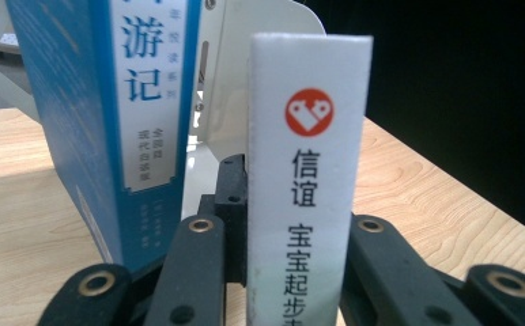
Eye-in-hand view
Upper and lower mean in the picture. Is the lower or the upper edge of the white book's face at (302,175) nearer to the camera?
The upper edge

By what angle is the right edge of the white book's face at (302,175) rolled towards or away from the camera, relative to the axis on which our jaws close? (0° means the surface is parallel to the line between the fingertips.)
Towards the camera by 2°

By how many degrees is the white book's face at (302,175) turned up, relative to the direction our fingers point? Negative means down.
-2

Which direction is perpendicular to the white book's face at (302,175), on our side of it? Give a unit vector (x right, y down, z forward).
x=0.04, y=0.33, z=-0.94

